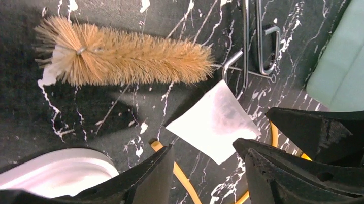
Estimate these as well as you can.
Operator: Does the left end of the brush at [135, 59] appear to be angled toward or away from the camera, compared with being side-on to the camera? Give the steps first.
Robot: Ends: left [35, 49]; right [214, 66]
Axis, right to left (right, down, forward): [-0.75, 0.06, -0.66]
Result: Toward the camera
